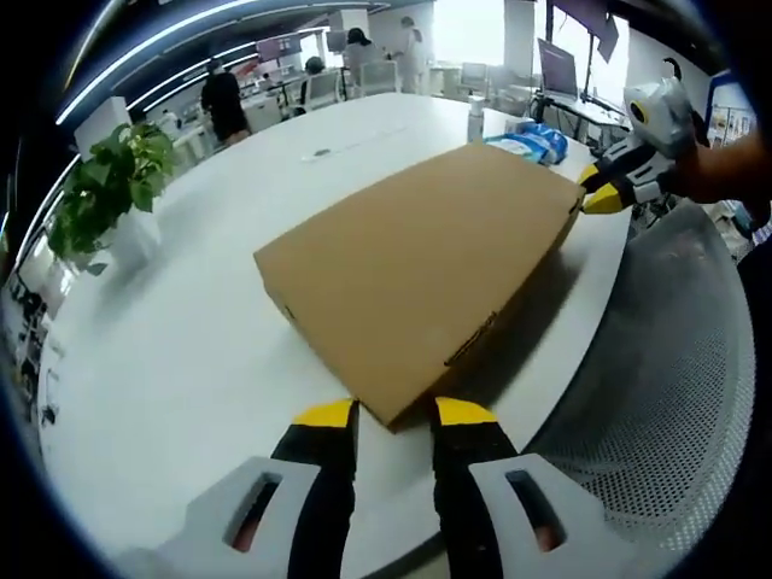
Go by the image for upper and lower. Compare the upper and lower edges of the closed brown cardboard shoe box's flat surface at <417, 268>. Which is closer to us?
lower
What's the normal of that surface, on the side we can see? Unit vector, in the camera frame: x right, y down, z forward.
x=-0.04, y=-0.56, z=-0.82
